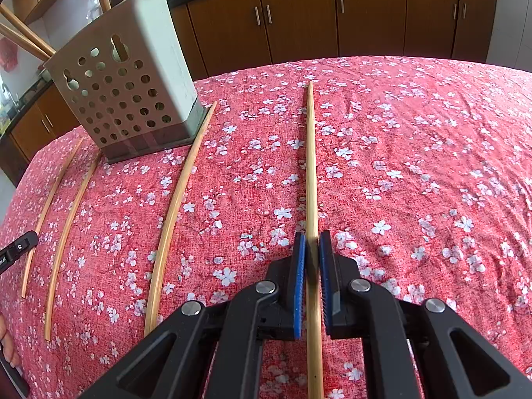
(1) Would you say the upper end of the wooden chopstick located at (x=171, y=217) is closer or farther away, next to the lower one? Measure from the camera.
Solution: Farther away.
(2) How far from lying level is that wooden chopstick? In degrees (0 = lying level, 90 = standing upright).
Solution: 0 degrees.
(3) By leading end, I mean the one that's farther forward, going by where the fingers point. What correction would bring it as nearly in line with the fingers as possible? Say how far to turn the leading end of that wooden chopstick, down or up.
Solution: Turn it down by 35 degrees.
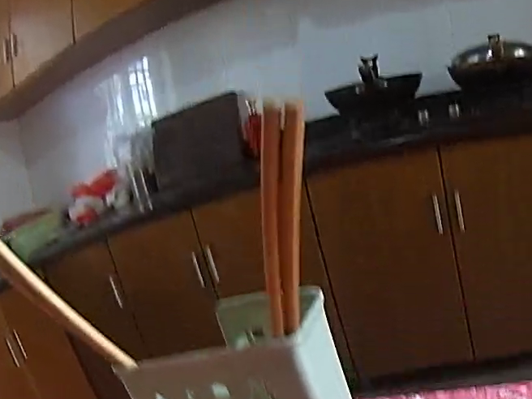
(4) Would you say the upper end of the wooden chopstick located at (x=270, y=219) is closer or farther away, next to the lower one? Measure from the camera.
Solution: Closer.
